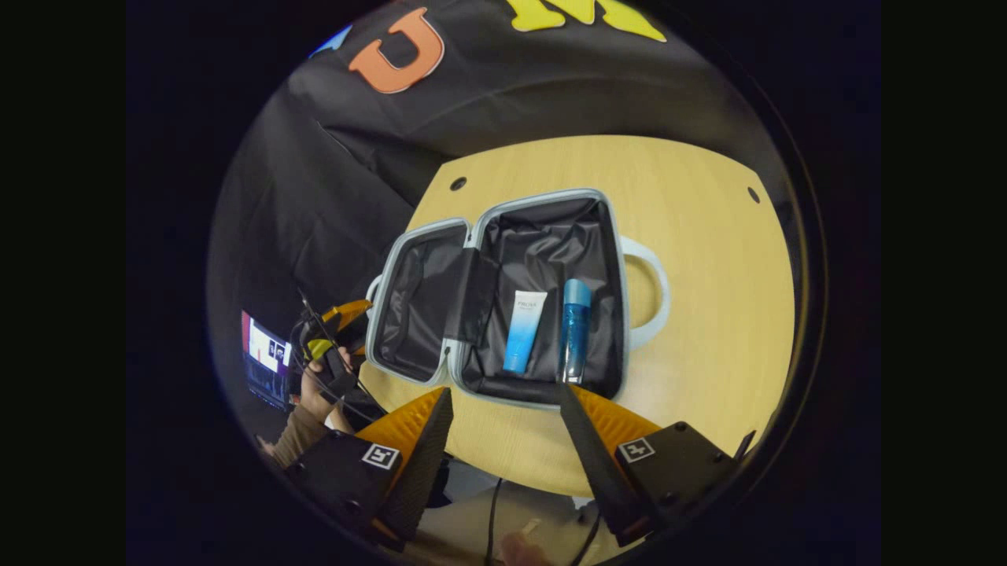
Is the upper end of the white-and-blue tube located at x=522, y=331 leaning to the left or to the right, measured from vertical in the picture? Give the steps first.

Ends: upper x=532, y=289; lower x=512, y=373
Result: Right

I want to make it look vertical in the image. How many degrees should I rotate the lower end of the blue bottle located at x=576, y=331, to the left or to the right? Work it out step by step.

Ends: lower x=570, y=383; upper x=578, y=278
Result: Turn it right by 5 deg

